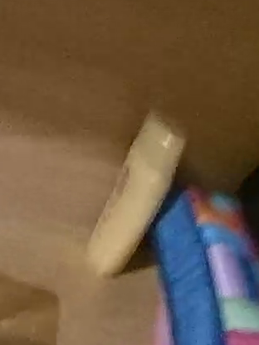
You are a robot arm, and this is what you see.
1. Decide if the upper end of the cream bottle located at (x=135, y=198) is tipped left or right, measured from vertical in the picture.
right
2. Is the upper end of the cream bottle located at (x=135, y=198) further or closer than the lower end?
closer
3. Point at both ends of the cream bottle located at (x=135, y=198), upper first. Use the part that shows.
(x=169, y=117) and (x=95, y=276)
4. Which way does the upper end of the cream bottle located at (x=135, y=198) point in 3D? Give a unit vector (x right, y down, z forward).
[0.39, -0.80, -0.46]
